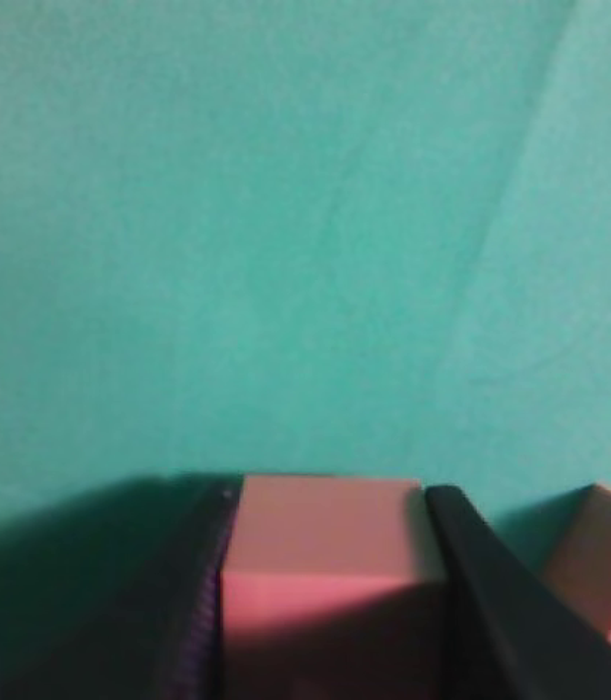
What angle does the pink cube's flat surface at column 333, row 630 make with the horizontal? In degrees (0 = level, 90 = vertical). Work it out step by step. Normal (right, down, forward): x=-0.02, y=0.25, z=-0.97
Up: x=0.00, y=0.06, z=-1.00
Result: 11 degrees
